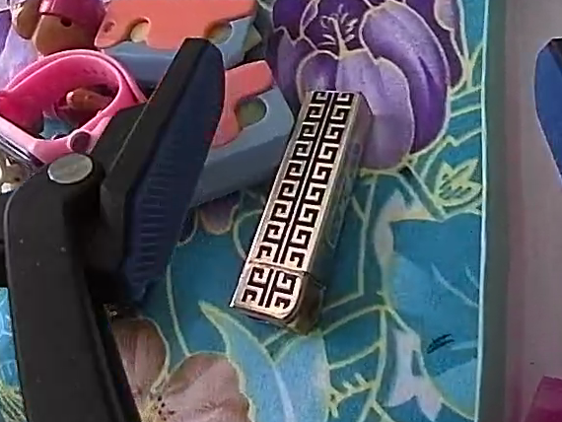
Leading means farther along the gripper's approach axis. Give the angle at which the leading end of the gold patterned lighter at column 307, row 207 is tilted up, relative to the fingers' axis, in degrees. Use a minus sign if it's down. 26
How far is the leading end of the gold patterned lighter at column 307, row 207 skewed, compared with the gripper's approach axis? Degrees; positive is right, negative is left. 14
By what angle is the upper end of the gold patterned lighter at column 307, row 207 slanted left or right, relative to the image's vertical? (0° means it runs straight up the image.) 17° right
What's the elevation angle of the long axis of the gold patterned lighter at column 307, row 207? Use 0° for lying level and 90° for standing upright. 3°
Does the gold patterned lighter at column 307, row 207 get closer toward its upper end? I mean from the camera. nope
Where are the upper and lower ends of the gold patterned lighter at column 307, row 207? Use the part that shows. column 343, row 89 and column 271, row 323
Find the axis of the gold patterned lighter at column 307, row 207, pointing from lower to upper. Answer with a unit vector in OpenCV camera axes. x=0.30, y=-0.91, z=0.28
